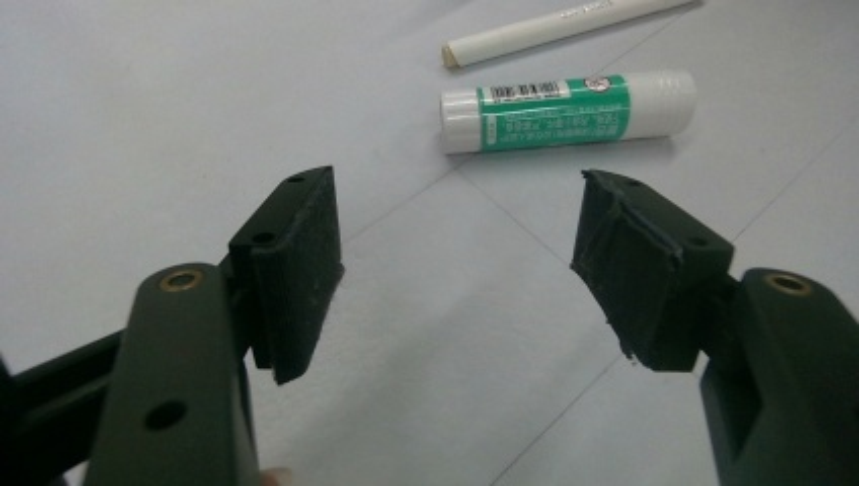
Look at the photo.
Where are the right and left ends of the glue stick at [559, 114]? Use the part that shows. [695, 102] and [441, 125]
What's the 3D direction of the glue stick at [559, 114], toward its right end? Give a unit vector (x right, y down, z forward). (1.00, -0.08, -0.03)
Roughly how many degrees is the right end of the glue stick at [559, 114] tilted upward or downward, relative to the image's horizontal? 5 degrees up
